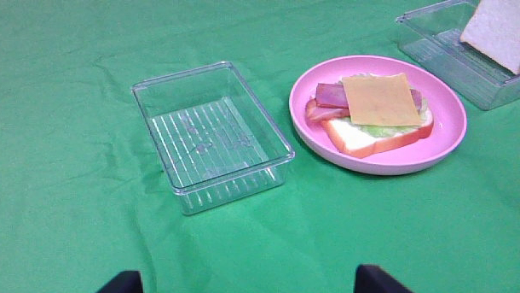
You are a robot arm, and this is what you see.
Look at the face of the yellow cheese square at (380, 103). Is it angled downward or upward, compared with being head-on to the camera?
up
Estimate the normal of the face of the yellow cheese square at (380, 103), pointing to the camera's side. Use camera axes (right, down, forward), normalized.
[0.03, -0.63, -0.78]
